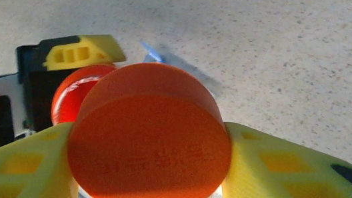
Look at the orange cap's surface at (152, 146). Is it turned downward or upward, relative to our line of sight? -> Downward
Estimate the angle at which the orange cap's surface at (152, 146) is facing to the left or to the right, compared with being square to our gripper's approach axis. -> To the right by 1 deg
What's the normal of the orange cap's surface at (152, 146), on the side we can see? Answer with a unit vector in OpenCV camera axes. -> [0.12, 0.50, -0.86]
